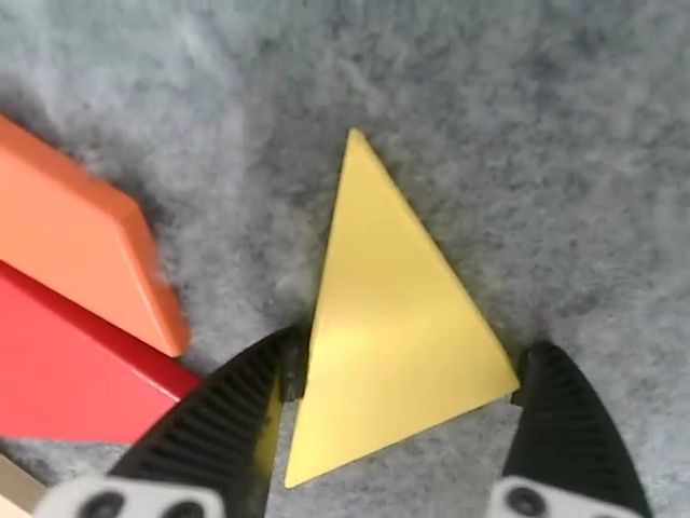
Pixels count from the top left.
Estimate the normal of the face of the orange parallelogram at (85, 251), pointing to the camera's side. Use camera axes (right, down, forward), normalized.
[-0.13, 0.54, -0.83]
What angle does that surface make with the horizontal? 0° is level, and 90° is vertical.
4 deg.
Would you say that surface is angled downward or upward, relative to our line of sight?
Downward.
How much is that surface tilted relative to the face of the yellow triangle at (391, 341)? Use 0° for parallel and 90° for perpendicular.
6 deg.
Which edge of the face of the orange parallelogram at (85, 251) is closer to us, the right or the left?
The right edge.
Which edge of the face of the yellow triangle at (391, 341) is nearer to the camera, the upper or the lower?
The upper edge.
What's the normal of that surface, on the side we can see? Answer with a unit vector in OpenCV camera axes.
[-0.06, 0.48, -0.87]
